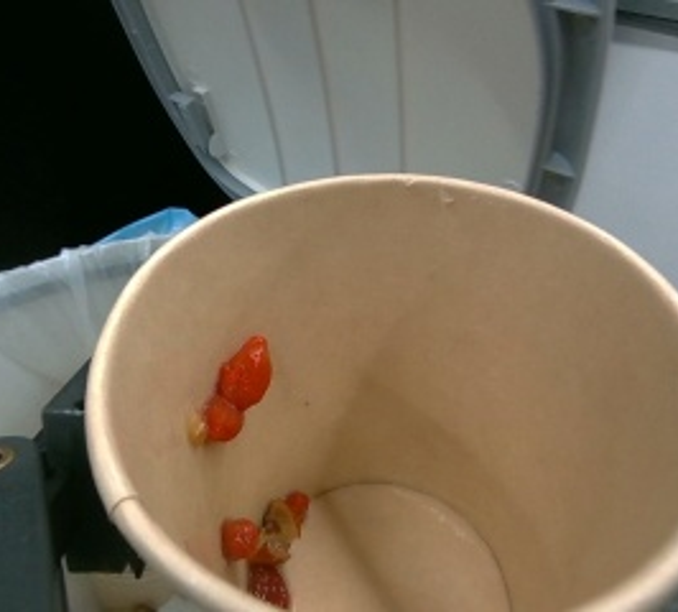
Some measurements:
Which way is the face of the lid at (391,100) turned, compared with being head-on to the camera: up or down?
down

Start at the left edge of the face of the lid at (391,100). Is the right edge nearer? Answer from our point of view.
yes

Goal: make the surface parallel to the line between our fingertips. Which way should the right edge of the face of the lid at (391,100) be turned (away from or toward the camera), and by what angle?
turn it away from the camera by 44 deg

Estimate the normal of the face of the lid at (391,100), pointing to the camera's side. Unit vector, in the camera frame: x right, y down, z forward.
[-0.68, 0.59, -0.43]

